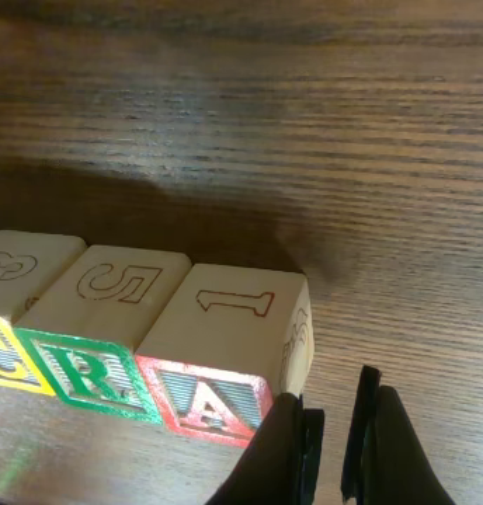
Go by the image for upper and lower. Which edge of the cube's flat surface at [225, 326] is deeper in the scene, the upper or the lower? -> Upper.
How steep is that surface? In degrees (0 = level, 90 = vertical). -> 89 degrees.
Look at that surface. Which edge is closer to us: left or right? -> Right.
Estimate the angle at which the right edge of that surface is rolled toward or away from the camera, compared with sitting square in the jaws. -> 3 degrees toward.
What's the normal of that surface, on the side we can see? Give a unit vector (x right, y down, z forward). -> [-0.15, -0.77, -0.63]
